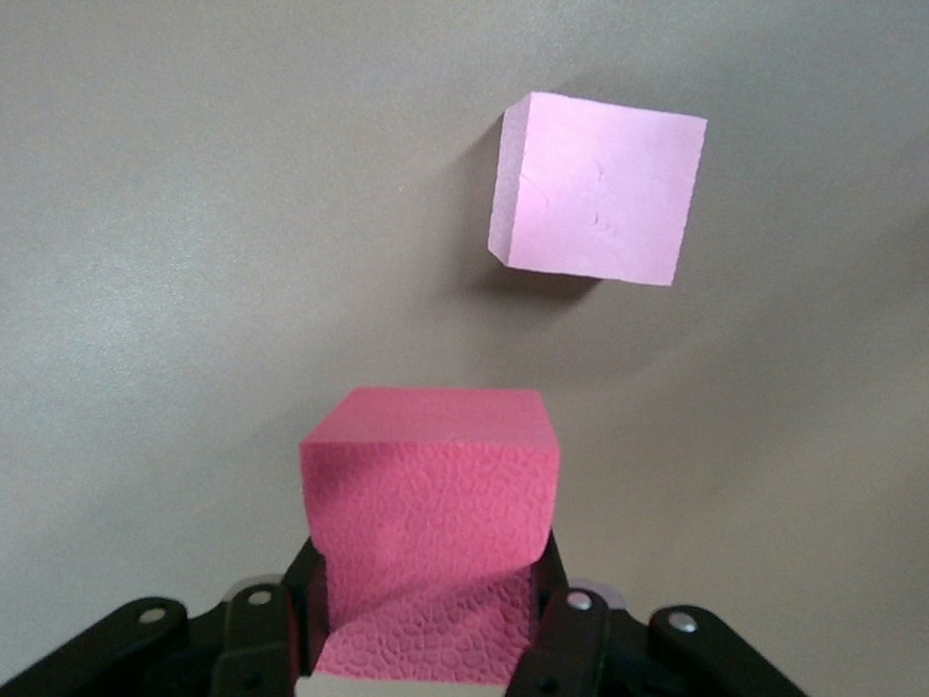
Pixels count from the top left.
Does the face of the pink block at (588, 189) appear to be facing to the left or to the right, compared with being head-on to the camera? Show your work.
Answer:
Normal (right, down, forward): [0.10, 0.28, -0.96]
Result: Right
